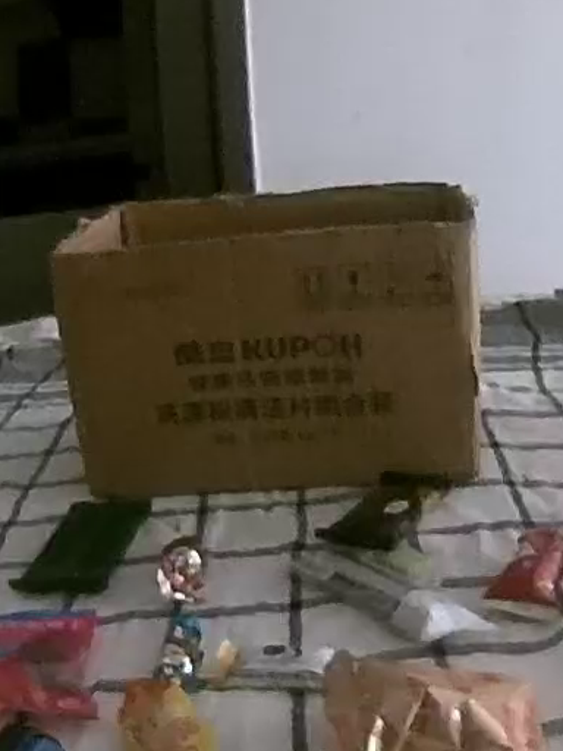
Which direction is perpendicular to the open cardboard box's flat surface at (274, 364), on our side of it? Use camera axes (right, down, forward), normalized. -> [-0.11, 0.36, -0.93]
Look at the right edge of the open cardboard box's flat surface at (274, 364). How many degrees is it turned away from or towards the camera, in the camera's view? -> towards the camera by 7 deg
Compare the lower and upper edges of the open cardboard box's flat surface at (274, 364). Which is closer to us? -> the upper edge
